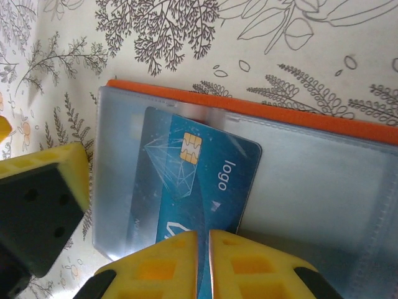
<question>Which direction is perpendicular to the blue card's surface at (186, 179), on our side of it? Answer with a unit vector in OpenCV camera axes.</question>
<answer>[-0.56, 0.09, -0.83]</answer>
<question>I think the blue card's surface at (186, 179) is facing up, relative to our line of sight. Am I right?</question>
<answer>no</answer>
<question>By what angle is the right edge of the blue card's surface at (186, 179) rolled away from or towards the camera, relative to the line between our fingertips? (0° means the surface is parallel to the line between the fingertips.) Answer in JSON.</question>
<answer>{"direction": "towards", "degrees": 34}</answer>
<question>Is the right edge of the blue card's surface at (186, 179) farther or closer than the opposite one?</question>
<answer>closer</answer>
